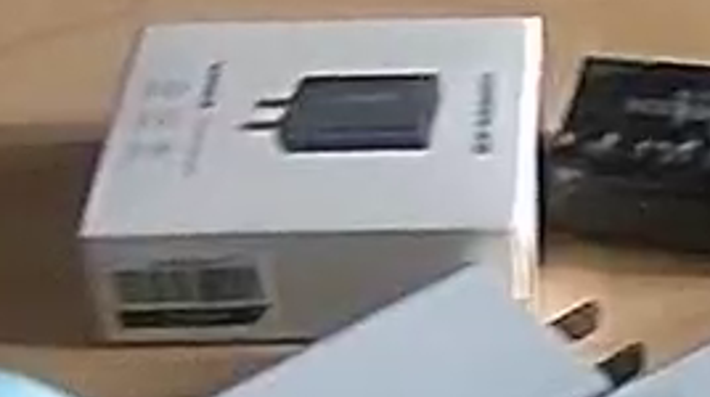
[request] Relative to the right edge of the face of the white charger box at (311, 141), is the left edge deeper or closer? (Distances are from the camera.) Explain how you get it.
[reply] Normal (right, down, forward): (-0.11, -0.74, -0.66)
Result: Deeper
